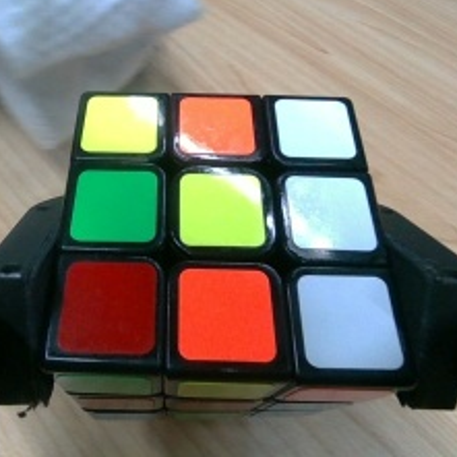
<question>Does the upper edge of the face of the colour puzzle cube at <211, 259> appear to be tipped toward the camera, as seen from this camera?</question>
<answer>No.</answer>
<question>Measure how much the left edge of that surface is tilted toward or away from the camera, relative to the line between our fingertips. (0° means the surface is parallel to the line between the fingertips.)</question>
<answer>1 deg away.</answer>
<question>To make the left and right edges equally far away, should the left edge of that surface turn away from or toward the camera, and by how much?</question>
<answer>Turn it 6 deg away from the camera.</answer>
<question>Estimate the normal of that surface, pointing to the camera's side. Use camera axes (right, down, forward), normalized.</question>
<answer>(0.13, -0.45, -0.88)</answer>
